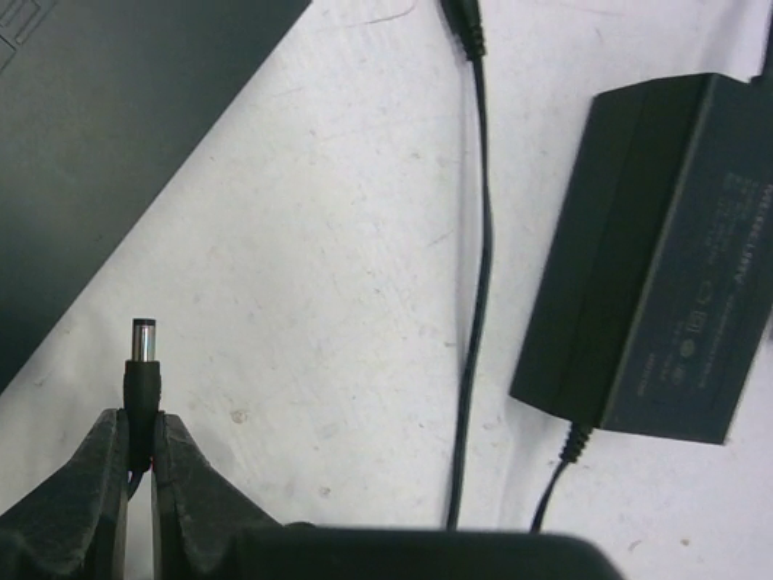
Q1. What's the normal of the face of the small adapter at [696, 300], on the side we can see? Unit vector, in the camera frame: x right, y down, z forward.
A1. x=0.57, y=0.13, z=-0.81

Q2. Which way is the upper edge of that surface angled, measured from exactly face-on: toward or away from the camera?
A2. toward the camera

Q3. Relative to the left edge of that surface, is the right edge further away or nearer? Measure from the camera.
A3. further away

